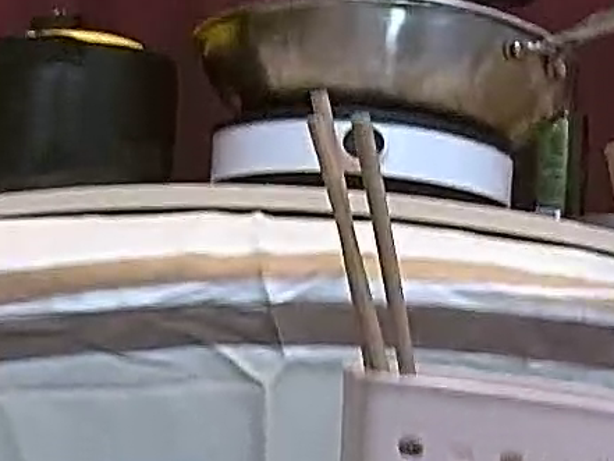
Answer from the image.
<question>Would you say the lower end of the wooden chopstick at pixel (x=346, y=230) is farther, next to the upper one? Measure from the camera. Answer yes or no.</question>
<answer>Yes.</answer>
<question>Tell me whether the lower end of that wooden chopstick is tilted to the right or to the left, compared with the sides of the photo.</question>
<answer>To the right.</answer>
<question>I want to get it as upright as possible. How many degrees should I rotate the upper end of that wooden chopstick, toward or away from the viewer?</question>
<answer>Turn it 16° away from the viewer.</answer>
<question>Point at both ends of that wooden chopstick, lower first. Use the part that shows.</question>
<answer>(x=376, y=372) and (x=312, y=90)</answer>
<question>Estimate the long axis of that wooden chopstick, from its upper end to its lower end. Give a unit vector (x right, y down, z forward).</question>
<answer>x=0.21, y=0.96, z=0.20</answer>
